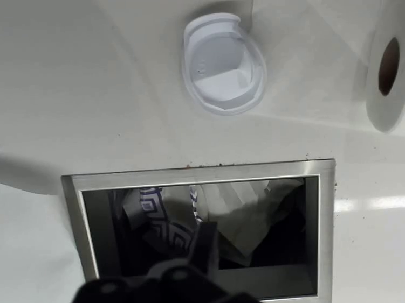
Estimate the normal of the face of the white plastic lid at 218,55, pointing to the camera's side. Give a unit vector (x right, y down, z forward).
[-0.16, 0.12, -0.98]
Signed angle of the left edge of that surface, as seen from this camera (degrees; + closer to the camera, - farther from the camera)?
-7
